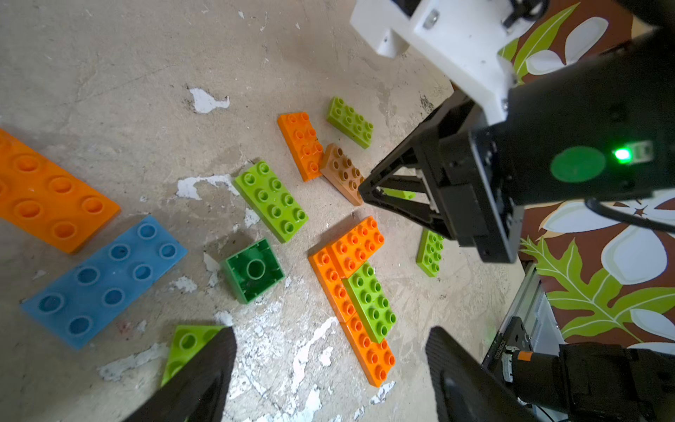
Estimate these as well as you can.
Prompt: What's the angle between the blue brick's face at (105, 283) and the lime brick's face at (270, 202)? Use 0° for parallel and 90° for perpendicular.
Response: 1°.

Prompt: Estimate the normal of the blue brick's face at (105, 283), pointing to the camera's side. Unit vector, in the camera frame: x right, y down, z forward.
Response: x=0.59, y=-0.26, z=-0.76

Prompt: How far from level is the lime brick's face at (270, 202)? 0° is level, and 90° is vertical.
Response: 1°.

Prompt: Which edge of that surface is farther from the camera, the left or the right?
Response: Right.

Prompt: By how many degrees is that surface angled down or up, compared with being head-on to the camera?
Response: 17° up.

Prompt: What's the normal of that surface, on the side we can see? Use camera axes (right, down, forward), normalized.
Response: x=0.58, y=-0.24, z=-0.78

